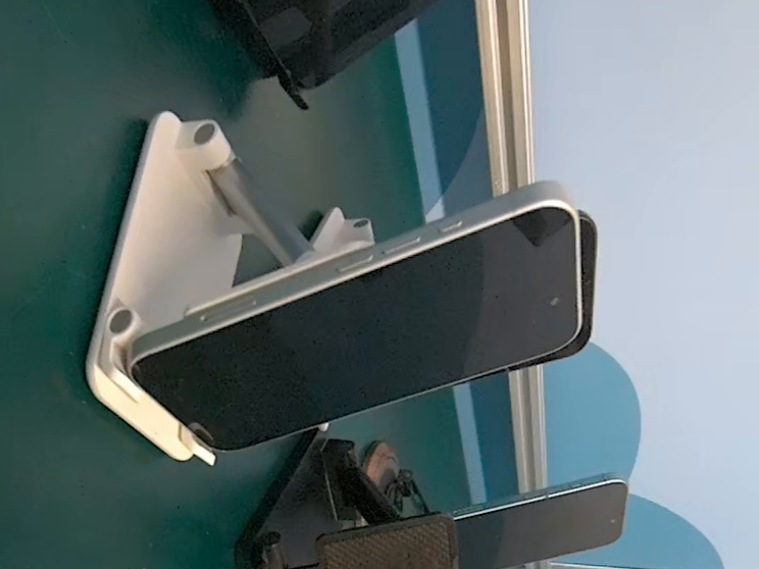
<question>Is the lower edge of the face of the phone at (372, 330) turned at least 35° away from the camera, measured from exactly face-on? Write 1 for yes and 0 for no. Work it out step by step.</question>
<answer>Normal (right, down, forward): [0.14, 0.72, -0.68]
Result: 1</answer>
